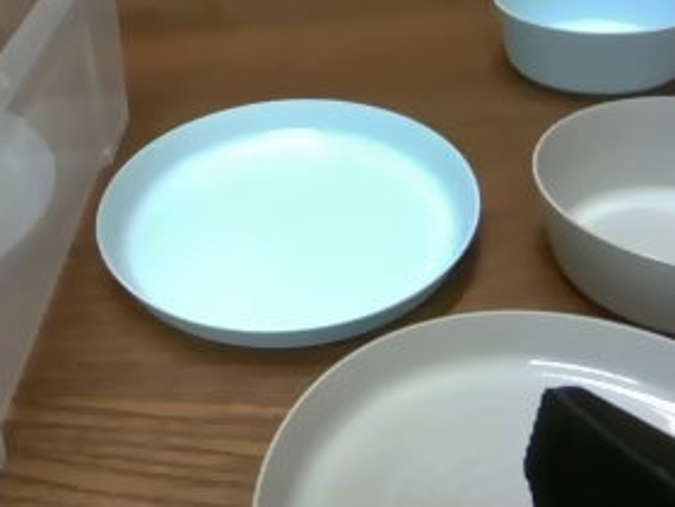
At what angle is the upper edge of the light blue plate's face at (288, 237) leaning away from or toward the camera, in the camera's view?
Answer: Away by 51°.
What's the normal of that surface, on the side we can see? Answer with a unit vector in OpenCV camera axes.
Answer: x=-0.04, y=-0.76, z=-0.65
